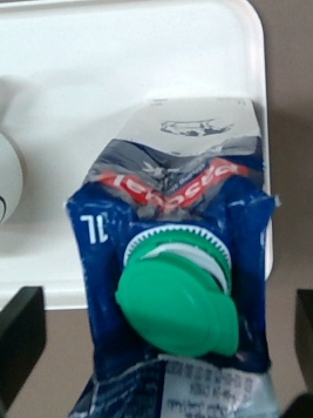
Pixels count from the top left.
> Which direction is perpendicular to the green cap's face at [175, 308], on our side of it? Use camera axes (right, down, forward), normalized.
[-0.29, 0.40, -0.87]
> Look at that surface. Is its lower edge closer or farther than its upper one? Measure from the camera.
farther
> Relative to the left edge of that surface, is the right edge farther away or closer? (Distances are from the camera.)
closer
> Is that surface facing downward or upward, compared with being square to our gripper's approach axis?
down
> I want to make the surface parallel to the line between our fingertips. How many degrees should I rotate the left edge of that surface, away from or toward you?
turn it toward me by 12°
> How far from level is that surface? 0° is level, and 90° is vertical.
10°
